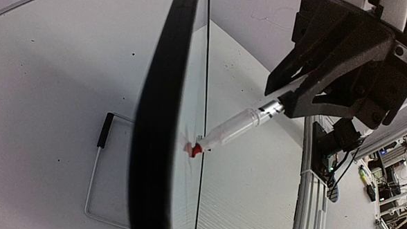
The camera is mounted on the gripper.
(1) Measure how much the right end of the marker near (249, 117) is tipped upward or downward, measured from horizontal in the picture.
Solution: up by 34°
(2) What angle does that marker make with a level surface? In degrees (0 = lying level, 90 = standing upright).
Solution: 26°
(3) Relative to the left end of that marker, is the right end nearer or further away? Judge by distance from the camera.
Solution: further away
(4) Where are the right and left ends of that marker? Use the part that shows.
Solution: (308, 77) and (190, 156)
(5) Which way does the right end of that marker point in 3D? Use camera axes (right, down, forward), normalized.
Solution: [0.81, -0.48, 0.35]
